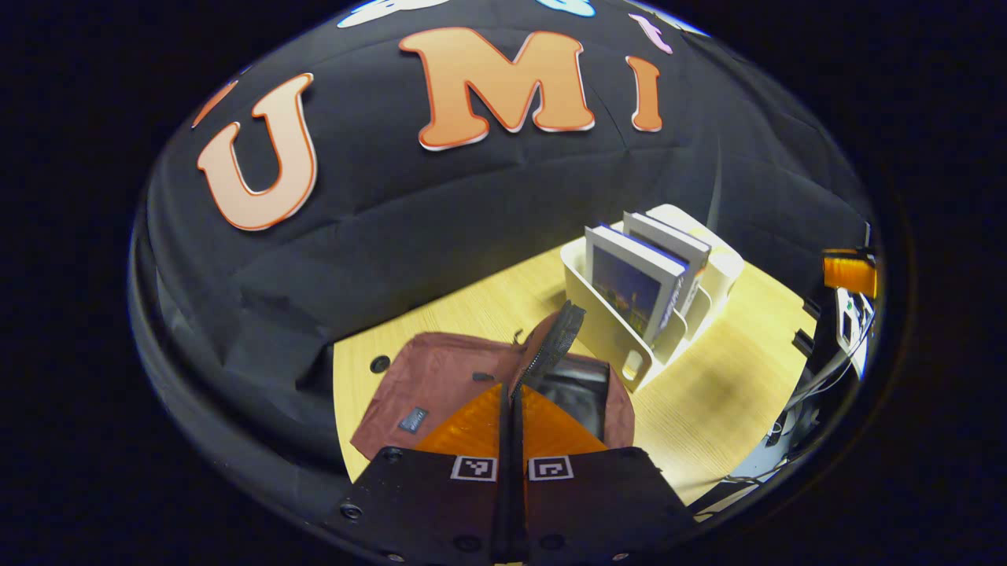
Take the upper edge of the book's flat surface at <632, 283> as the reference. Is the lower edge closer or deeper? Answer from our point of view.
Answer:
deeper
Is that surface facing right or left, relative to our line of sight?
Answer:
left
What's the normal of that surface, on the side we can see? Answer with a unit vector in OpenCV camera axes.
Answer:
x=-0.90, y=0.37, z=-0.22
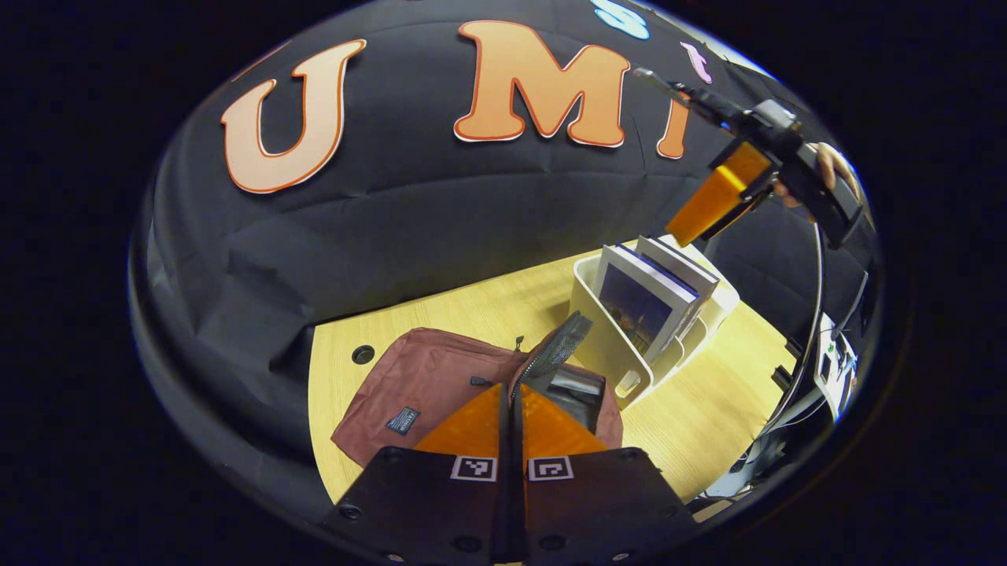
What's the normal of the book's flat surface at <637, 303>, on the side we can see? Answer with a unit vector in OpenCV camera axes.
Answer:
x=-0.93, y=0.23, z=-0.29
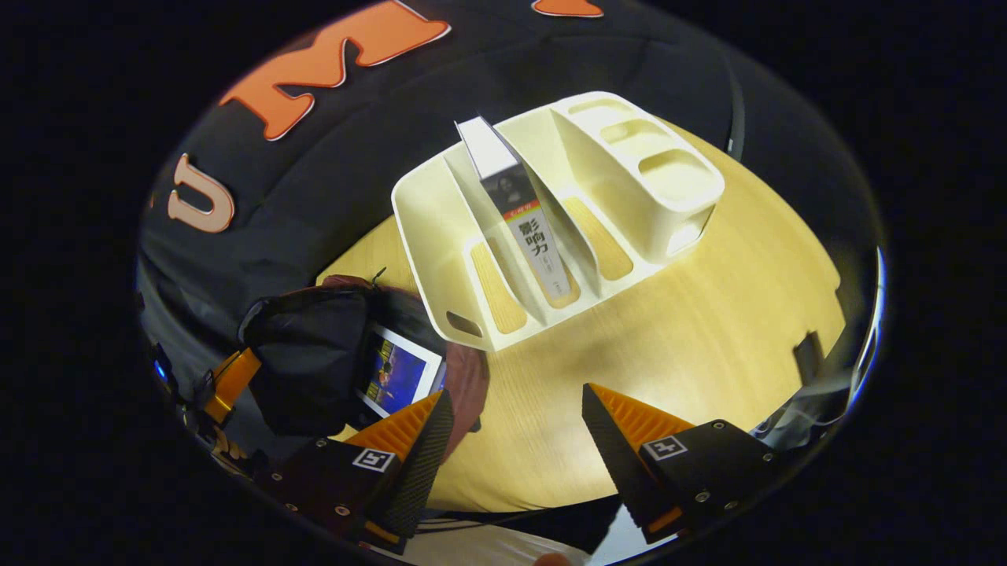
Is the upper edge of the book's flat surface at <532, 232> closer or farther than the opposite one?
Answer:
closer
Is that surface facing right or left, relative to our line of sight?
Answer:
right
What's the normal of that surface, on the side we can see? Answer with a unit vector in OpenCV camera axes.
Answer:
x=0.26, y=0.82, z=-0.51
